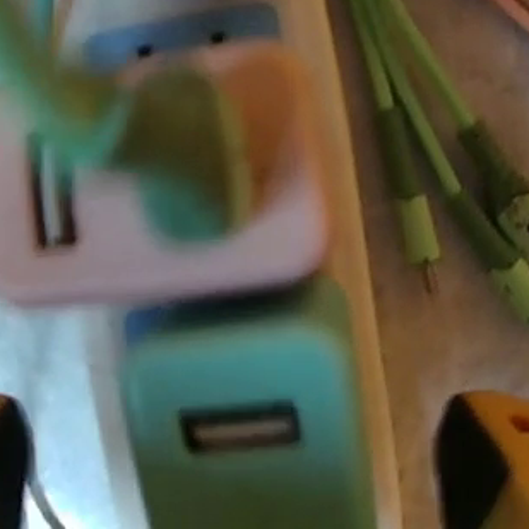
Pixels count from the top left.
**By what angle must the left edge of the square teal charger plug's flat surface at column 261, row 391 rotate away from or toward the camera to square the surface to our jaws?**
Turn it 5 degrees toward the camera.

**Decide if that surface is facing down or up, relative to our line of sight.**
Down.

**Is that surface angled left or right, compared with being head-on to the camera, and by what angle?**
3 degrees left.

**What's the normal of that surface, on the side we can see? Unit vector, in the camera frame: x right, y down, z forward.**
(-0.04, 0.15, -0.99)

